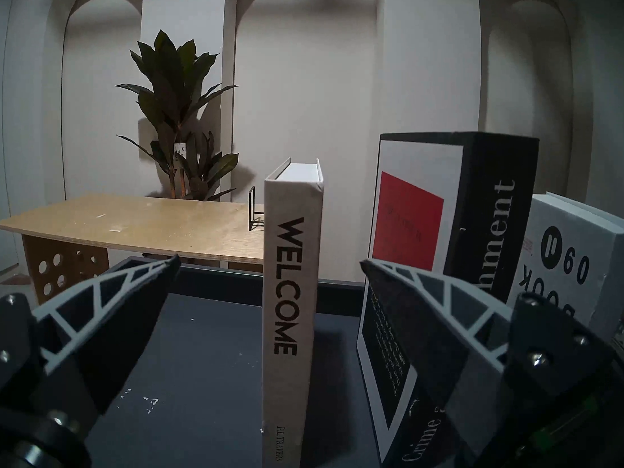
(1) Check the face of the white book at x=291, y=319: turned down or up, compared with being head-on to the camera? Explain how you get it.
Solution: Normal (right, down, forward): [0.00, 0.33, -0.94]
Result: Down
